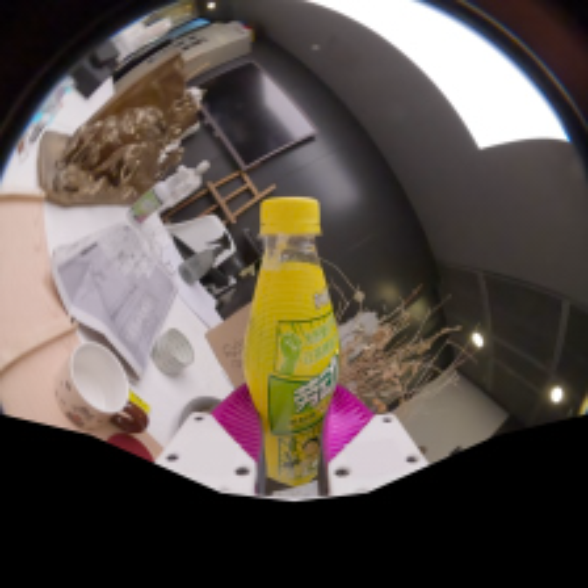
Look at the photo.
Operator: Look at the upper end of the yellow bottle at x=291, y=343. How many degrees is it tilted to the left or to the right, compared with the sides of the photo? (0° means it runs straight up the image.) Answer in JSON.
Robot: {"direction": "left", "degrees": 2}
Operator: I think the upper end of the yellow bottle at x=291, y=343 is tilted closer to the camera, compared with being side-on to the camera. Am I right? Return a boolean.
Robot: True
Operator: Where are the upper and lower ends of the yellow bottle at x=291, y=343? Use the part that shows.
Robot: x=286, y=197 and x=297, y=484
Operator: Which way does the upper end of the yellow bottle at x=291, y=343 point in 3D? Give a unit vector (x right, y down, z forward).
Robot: (-0.03, -0.99, -0.12)
